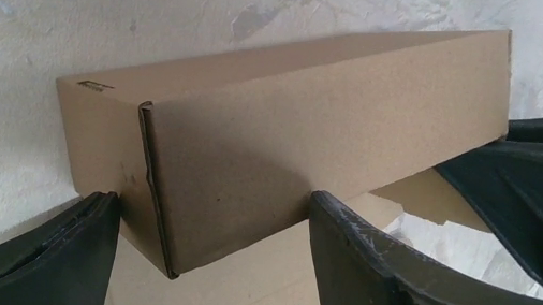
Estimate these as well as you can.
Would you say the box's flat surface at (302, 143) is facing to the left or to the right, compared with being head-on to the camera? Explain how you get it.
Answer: Normal (right, down, forward): x=0.61, y=0.14, z=-0.78
Result: Right
